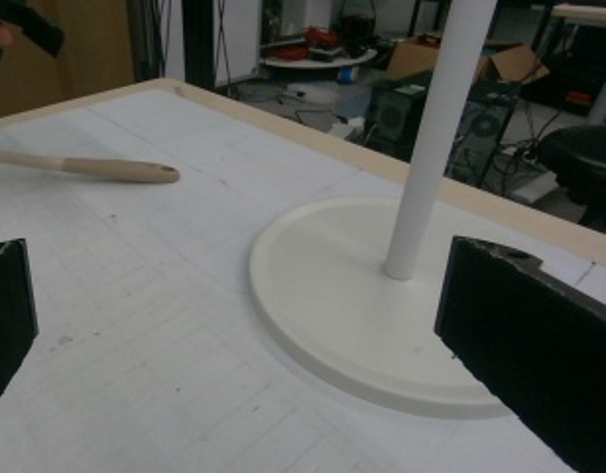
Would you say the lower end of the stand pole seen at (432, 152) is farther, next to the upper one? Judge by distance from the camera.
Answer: yes
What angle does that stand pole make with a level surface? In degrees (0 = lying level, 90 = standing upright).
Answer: 88 deg
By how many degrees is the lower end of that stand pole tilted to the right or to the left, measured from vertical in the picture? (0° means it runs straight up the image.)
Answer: left by 17 deg
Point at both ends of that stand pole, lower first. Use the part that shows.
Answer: (394, 279) and (477, 0)
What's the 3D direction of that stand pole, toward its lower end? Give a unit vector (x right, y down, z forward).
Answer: x=-0.11, y=0.83, z=0.55
